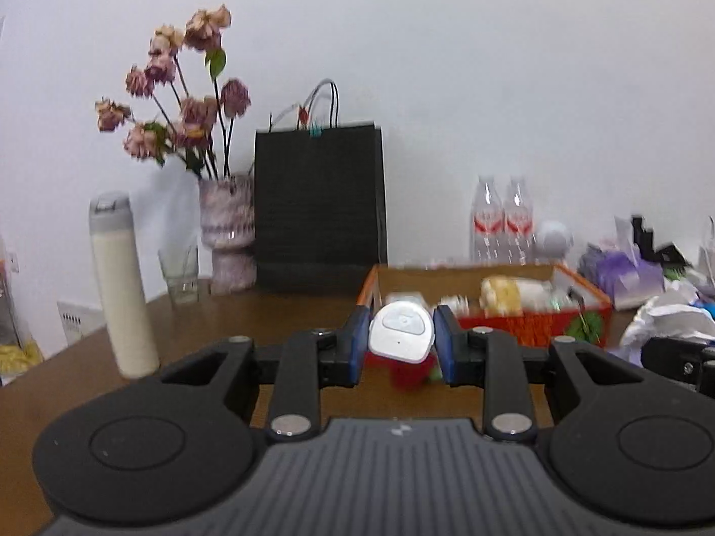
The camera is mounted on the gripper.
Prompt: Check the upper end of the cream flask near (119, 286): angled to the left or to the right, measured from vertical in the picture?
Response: Left

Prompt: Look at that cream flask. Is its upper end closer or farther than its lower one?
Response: Closer

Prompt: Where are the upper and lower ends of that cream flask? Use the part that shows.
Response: (107, 193) and (142, 377)

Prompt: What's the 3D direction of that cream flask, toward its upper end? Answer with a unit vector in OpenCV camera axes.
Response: (-0.03, -0.96, -0.27)

